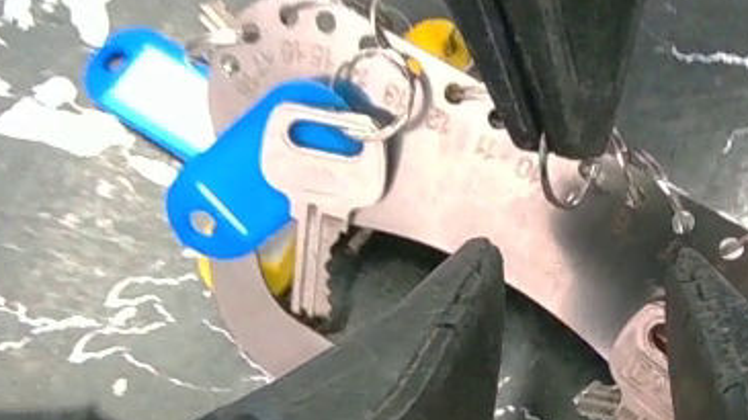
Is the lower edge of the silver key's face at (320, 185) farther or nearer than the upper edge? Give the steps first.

Normal (right, down, forward): (-0.27, 0.51, -0.82)
Result: Farther.

